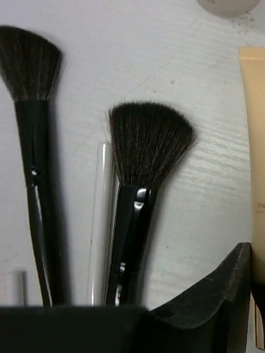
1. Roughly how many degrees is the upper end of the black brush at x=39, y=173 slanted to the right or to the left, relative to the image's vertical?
left by 6°
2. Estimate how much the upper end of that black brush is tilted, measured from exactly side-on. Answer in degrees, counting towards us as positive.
-7
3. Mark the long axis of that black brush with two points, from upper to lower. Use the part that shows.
x=22, y=28 and x=53, y=305
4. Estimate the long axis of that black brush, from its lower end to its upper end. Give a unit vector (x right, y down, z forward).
(-0.08, -0.99, 0.09)
